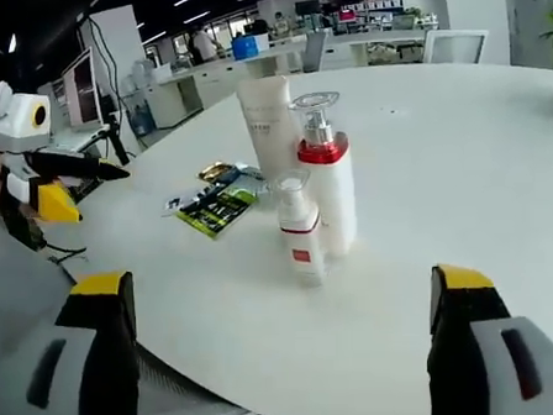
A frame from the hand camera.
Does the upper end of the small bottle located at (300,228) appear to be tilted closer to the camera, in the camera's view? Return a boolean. True
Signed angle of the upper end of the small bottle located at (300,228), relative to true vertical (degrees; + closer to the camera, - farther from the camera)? -6
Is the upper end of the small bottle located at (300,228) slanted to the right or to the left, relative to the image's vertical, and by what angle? Left by 14°.
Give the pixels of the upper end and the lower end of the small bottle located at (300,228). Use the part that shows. (286,171) and (315,285)
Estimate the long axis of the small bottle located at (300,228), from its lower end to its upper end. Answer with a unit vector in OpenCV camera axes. [-0.24, -0.82, -0.53]
